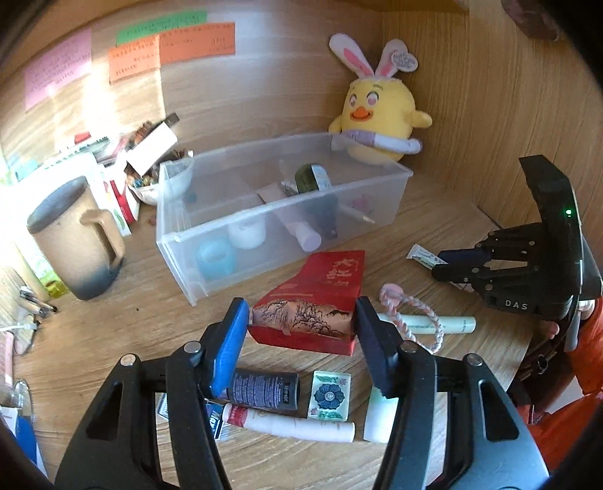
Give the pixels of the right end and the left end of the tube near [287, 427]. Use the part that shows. [354, 433] and [222, 412]
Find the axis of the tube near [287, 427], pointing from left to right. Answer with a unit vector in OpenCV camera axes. [0.99, 0.11, -0.10]
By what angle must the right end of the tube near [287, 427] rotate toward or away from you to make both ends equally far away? turn it 2 degrees away from me
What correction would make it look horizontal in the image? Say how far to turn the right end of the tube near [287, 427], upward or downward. turn it 9 degrees up
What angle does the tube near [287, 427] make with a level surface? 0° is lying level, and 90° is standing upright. 0 degrees
